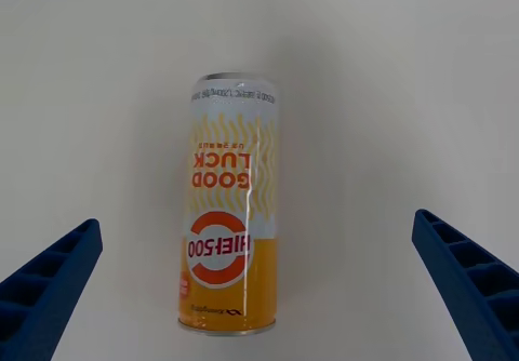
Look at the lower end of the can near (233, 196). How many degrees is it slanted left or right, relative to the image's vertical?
Left by 3°.
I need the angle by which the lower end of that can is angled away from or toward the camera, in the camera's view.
Toward by 2°.
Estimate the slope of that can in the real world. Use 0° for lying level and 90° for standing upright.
0°.
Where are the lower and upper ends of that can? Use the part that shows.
(225, 335) and (240, 73)
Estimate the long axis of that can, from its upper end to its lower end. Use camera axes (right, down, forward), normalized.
(-0.04, 1.00, -0.06)
